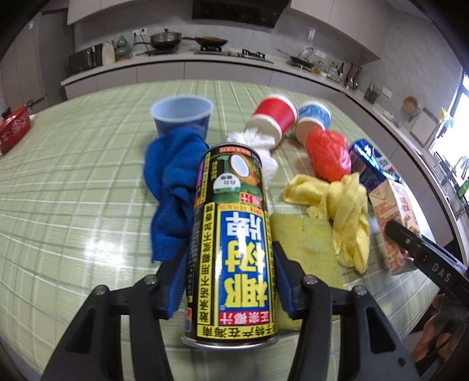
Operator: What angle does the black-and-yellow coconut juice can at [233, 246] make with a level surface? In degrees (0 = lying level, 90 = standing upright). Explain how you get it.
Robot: Ends: upper [230, 143]; lower [234, 348]
Axis, lower to upper (right, down, forward): [-0.03, -0.82, 0.57]
Up: [0.15, -0.64, -0.75]
Result: 6°
